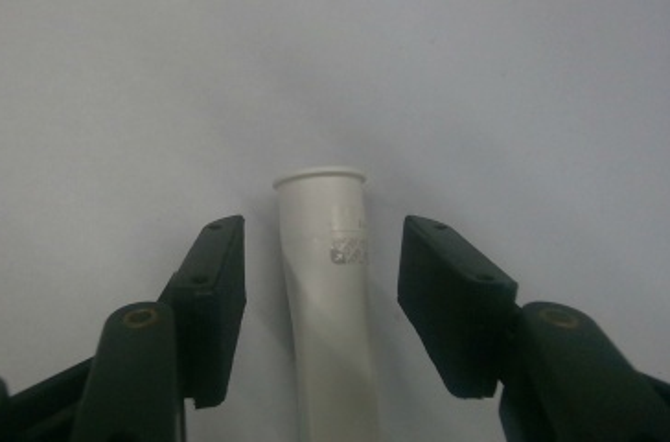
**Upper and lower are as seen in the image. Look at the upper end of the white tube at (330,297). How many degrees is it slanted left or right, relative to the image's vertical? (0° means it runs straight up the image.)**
5° left.

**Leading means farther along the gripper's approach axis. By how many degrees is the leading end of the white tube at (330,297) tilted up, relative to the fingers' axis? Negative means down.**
68

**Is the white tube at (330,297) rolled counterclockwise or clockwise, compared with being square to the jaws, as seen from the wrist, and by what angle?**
5° counterclockwise.

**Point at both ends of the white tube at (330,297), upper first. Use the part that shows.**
(319,168) and (343,441)

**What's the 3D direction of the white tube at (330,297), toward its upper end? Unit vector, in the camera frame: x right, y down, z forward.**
(-0.09, -0.99, 0.08)

